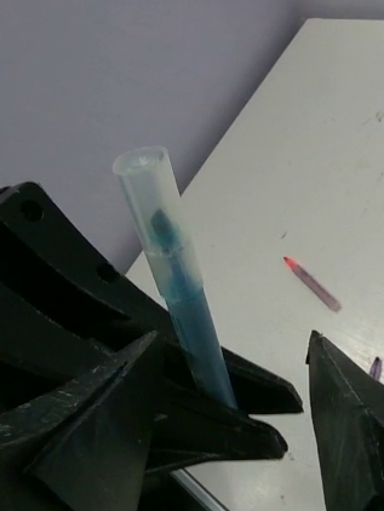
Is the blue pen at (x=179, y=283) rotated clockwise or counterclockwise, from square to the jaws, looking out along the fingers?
CCW
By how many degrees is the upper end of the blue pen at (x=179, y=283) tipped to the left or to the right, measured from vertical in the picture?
19 degrees left
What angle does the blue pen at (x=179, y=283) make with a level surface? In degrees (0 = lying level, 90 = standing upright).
63 degrees
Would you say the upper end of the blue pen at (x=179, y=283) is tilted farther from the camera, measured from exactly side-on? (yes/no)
No
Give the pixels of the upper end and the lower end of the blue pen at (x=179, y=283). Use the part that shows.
(x=134, y=150) and (x=223, y=411)
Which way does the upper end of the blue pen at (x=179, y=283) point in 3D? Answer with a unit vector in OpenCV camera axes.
x=-0.24, y=-0.81, z=-0.54
